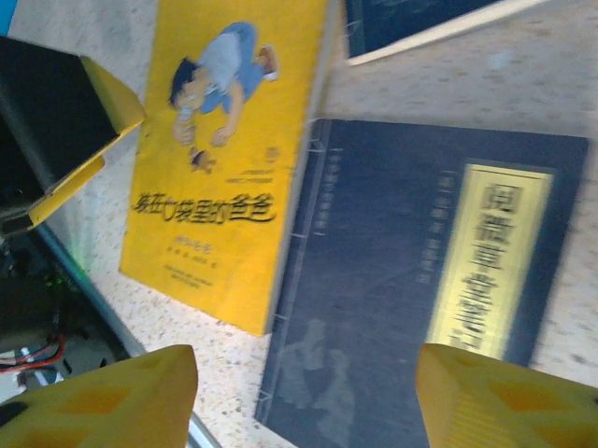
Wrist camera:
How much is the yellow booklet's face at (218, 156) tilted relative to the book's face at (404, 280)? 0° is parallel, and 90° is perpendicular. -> 2°
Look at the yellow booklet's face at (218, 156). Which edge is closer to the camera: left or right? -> the right edge
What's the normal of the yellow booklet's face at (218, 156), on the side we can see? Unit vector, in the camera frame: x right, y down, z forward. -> [-0.52, -0.01, -0.85]
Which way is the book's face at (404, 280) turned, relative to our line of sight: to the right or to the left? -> to the left
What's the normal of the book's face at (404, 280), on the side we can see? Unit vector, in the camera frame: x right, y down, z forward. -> [-0.54, 0.01, -0.84]
